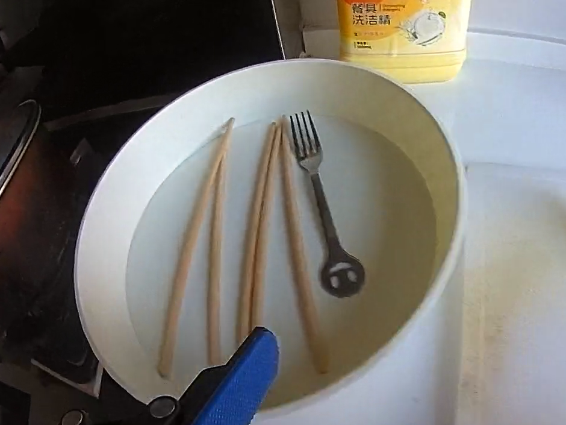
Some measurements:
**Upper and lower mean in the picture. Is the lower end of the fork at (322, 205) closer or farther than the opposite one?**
closer

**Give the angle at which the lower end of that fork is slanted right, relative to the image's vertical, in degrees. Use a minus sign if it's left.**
15

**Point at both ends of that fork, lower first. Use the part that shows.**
(349, 297) and (299, 112)

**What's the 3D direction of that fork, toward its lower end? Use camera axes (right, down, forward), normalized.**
[0.15, 0.78, -0.61]

